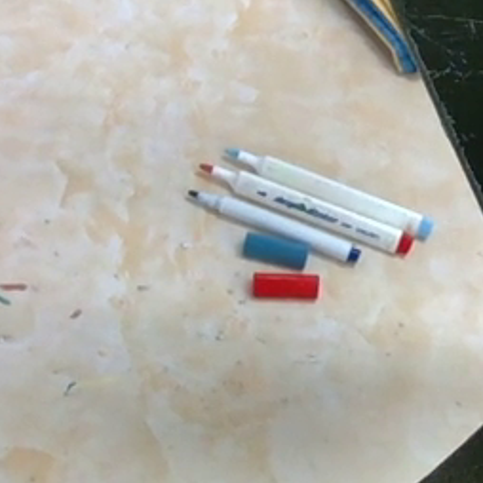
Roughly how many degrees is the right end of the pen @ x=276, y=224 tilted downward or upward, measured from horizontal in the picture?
downward by 21°
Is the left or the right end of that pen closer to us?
the right end
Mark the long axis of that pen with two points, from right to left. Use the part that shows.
x=359, y=256 and x=188, y=191
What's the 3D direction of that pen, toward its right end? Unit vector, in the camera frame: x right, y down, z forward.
(0.91, 0.37, -0.18)
